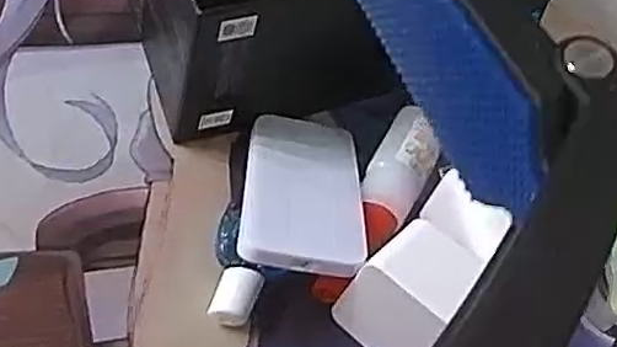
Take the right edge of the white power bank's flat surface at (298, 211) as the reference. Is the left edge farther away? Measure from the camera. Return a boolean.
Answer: false
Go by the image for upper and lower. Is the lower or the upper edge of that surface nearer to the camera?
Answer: lower
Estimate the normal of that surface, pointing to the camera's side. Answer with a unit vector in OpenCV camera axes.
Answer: (0.31, -0.78, -0.54)
